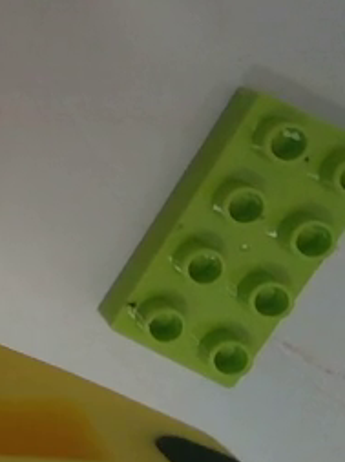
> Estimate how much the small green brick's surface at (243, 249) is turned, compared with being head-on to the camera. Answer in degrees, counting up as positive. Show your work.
Normal (right, down, forward): x=0.33, y=0.29, z=-0.90
Result: -19
